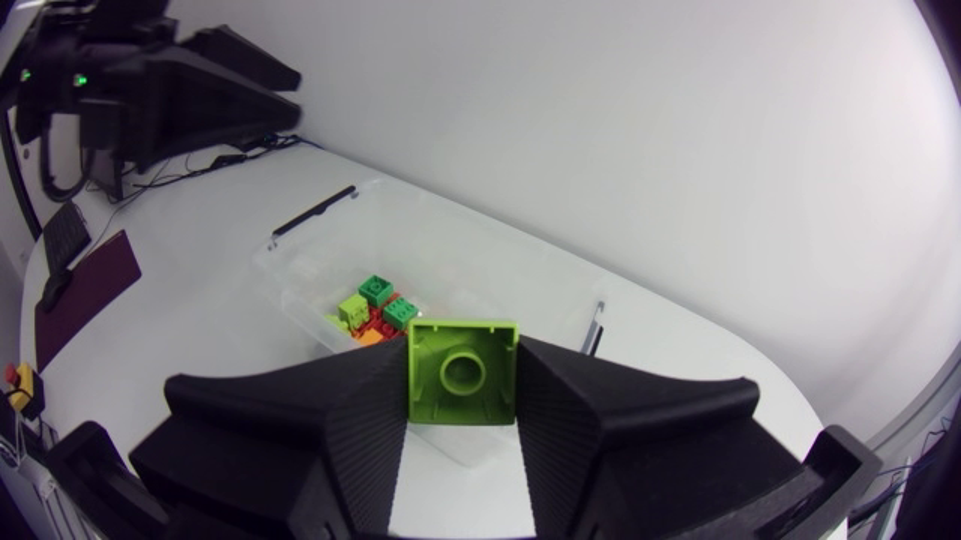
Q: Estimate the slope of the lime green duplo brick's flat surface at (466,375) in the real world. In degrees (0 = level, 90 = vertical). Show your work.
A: Normal (right, down, forward): [0.05, -0.02, -1.00]
Up: [0.14, -0.73, -0.68]
Result: 46°
